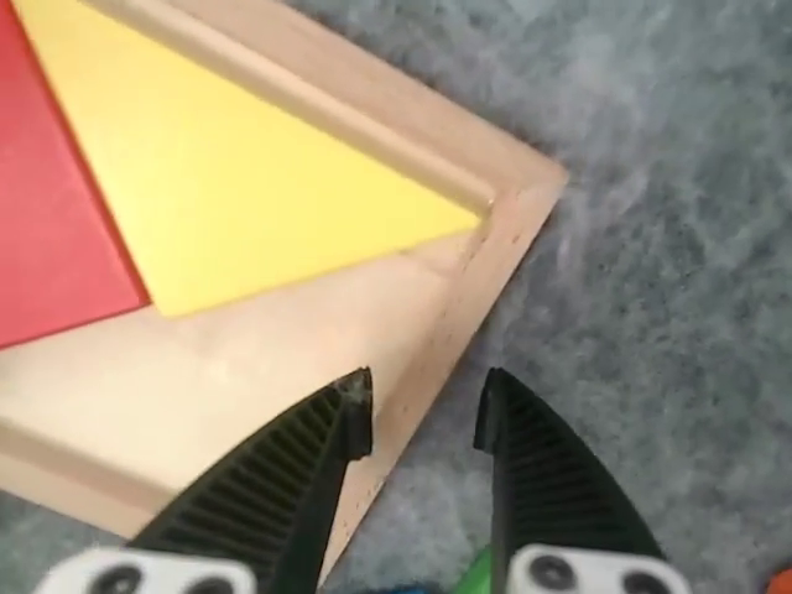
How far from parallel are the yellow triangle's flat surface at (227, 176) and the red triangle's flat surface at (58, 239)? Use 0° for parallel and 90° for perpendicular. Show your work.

Normal (right, down, forward): (0.01, 0.30, -0.95)
Other normal: (0.00, 0.30, -0.95)
Result: 1 deg

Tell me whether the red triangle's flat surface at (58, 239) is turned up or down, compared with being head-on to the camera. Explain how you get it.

Normal (right, down, forward): (0.00, 0.30, -0.95)
Result: Down

